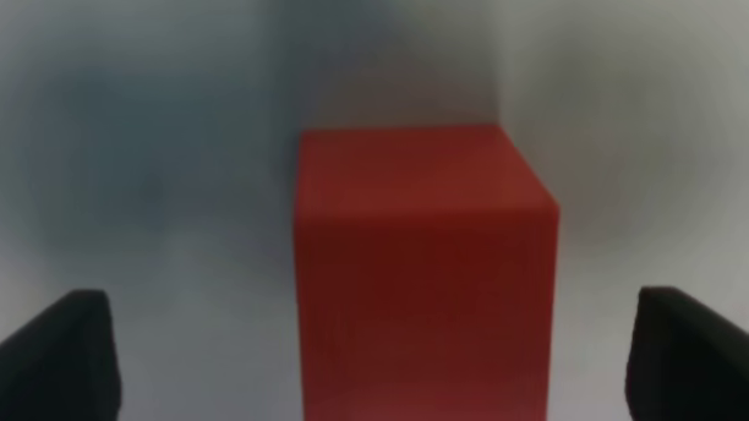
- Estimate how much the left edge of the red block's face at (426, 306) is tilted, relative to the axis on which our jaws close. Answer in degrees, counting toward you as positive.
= 2
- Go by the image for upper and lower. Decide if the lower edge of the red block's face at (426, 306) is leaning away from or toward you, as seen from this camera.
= away
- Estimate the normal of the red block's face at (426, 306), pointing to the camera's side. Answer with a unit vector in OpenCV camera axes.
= x=0.05, y=0.36, z=-0.93
